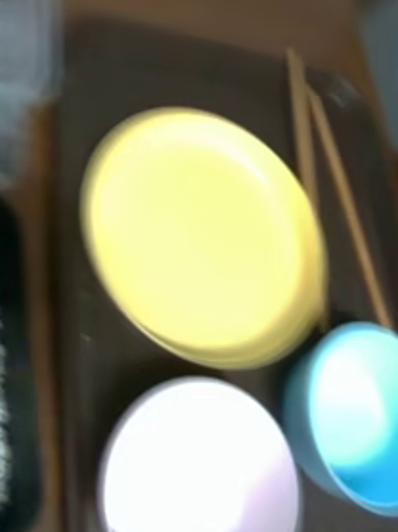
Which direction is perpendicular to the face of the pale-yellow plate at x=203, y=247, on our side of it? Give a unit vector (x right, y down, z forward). x=0.46, y=-0.30, z=-0.83
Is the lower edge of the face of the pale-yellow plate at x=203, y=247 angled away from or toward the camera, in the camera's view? Toward.
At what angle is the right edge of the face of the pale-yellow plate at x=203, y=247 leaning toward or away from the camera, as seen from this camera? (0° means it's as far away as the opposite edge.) 30° away.
